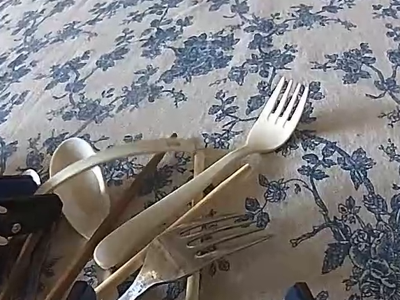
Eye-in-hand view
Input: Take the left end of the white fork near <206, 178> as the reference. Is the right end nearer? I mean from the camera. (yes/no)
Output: no
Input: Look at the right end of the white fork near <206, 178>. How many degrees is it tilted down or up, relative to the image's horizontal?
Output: up by 38 deg
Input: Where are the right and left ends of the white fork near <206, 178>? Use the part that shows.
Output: <314, 94> and <97, 263>
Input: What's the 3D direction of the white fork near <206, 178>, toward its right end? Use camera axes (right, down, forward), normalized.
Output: [0.71, -0.52, 0.47]
